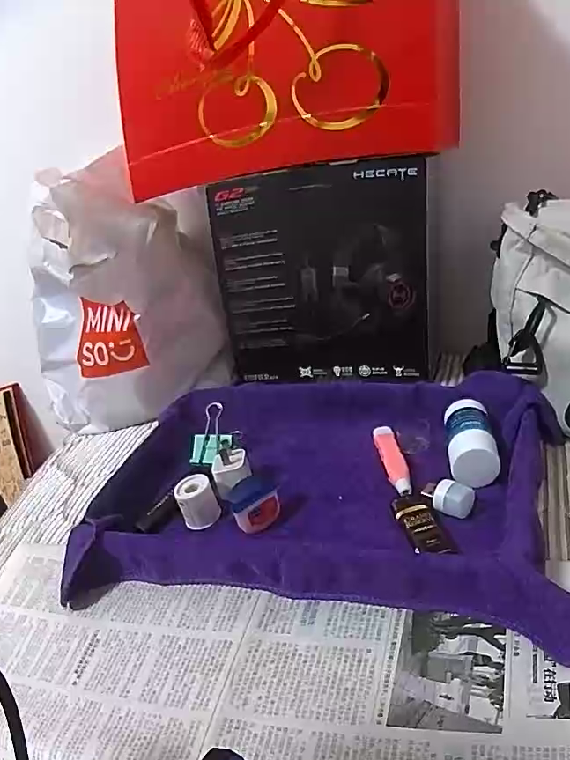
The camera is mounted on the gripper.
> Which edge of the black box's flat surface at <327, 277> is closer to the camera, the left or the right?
Right.
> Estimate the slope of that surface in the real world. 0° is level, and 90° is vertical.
90°.
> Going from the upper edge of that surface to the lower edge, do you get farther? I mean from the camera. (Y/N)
Y
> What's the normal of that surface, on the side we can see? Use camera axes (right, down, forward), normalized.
(-0.34, 0.45, -0.83)
